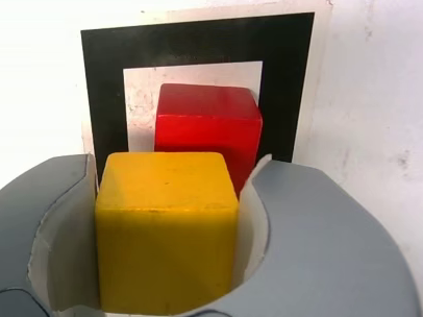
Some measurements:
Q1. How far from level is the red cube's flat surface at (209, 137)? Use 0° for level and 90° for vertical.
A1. 3 degrees

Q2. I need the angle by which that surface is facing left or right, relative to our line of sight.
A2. 3 degrees right

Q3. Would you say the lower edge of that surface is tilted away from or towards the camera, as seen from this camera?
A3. away

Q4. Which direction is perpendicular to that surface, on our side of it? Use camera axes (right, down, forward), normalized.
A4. (0.06, 0.39, -0.92)

